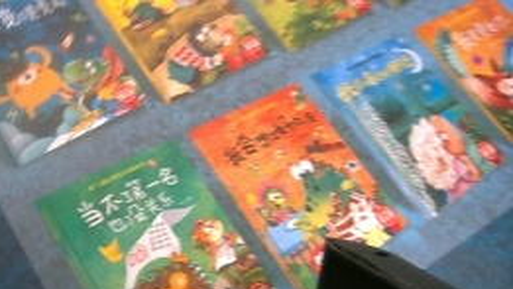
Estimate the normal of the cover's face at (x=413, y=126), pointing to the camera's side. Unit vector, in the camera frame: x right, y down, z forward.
[0.44, -0.50, -0.75]

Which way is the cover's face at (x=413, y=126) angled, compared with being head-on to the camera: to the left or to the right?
right

